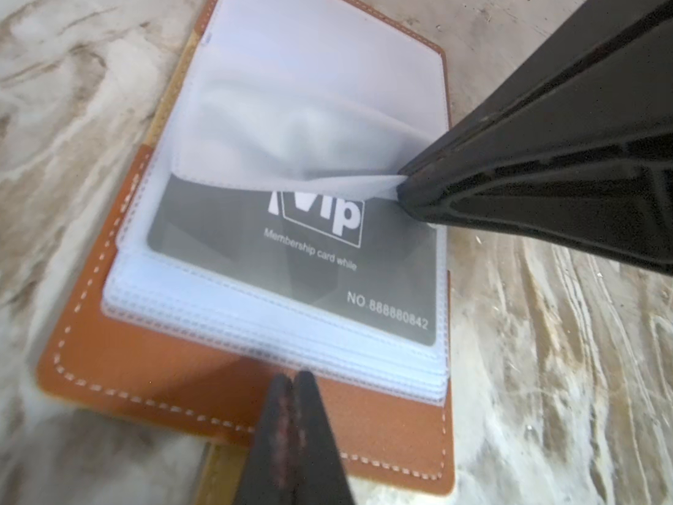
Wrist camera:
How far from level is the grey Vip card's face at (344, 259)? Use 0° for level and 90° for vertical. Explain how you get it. Normal (right, down, forward): (0.47, -0.25, -0.84)
Up: (0.46, -0.30, -0.84)
Result: 3°.
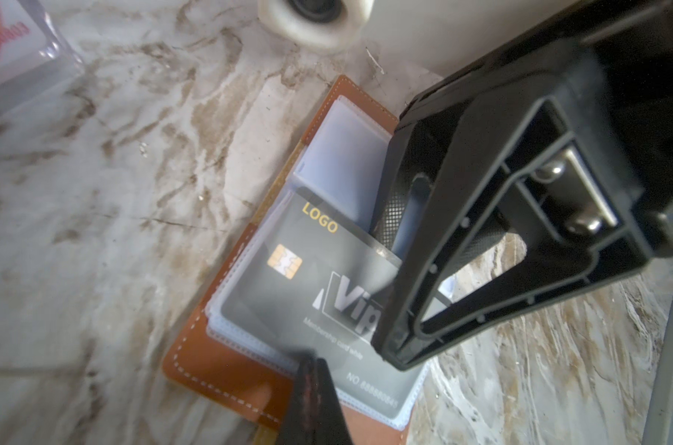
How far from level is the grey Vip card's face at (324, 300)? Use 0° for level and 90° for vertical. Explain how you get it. Normal (right, down, forward): (0.32, -0.08, -0.95)
Up: (0.44, -0.27, -0.85)
Result: 14°.
